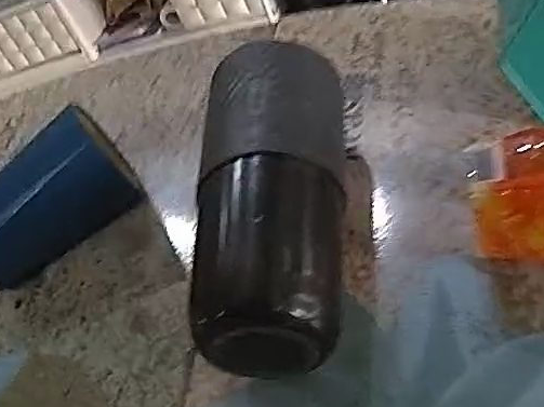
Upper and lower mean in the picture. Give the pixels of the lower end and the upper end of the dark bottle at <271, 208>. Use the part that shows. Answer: <266, 375> and <277, 41>
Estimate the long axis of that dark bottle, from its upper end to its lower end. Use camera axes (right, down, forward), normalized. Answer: [-0.03, 0.82, -0.57]
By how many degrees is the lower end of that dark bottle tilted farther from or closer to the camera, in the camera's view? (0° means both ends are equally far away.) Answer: closer by 37°
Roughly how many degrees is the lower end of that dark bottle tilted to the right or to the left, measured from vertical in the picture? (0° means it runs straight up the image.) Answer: left by 2°
